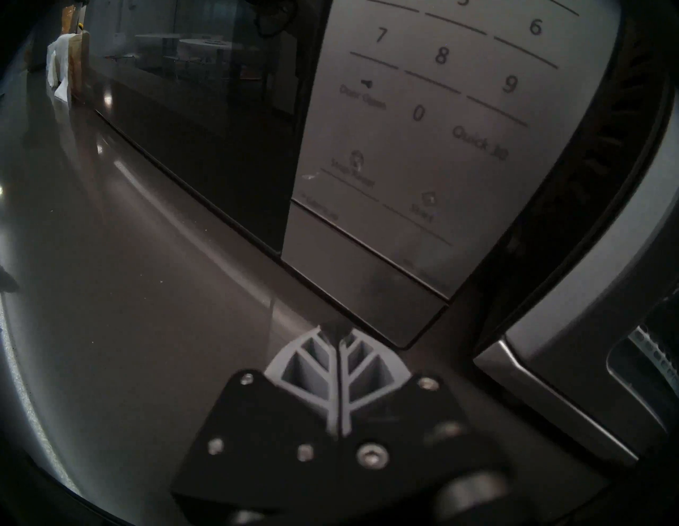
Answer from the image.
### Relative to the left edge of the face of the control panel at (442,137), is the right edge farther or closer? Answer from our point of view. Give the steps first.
Normal (right, down, forward): (-0.55, 0.46, -0.70)
Result: closer

